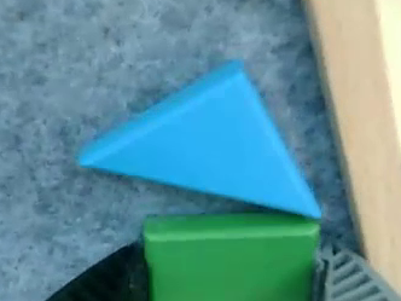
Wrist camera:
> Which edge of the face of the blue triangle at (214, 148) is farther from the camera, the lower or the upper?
the lower edge
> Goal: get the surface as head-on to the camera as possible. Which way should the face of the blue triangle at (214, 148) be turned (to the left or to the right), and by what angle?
turn it 3 deg to the left
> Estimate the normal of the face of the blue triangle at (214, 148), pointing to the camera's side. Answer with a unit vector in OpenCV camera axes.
[0.02, 0.39, -0.92]
